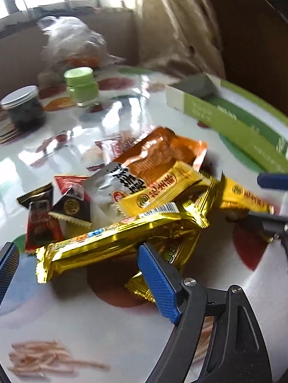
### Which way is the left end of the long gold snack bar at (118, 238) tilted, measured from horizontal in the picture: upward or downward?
down

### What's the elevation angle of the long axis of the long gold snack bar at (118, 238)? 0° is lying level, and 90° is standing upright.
9°

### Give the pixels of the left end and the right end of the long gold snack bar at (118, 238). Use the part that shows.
(33, 264) and (201, 204)

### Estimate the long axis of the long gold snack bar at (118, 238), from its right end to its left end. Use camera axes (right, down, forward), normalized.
x=-0.92, y=0.36, z=-0.13

